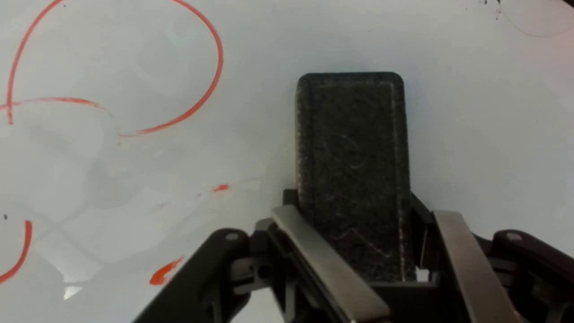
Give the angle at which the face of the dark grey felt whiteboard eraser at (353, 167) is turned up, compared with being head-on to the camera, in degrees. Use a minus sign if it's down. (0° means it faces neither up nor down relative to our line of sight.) 7
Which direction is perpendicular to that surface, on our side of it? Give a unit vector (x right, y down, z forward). [0.04, -0.14, -0.99]
